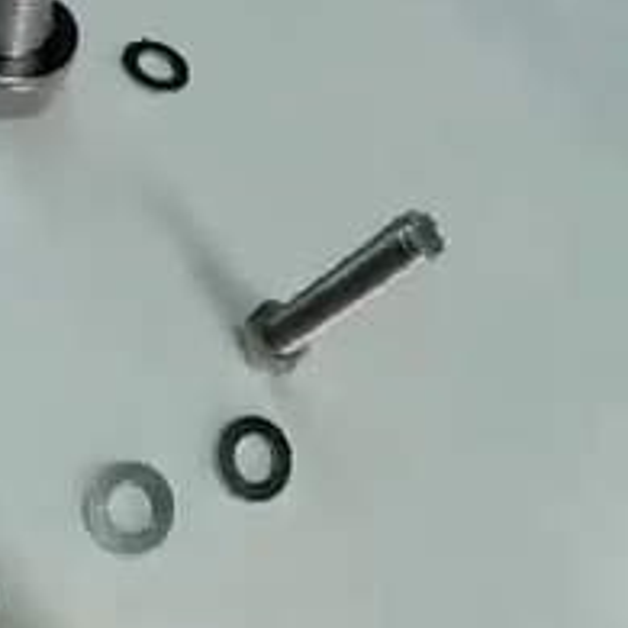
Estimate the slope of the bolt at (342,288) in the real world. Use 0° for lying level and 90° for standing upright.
89 degrees

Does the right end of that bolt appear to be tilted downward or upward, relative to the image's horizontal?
upward

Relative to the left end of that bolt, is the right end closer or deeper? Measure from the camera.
closer

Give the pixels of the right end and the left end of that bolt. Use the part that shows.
(434,220) and (247,354)

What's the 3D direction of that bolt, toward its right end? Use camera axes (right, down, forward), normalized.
(0.53, -0.34, -0.78)

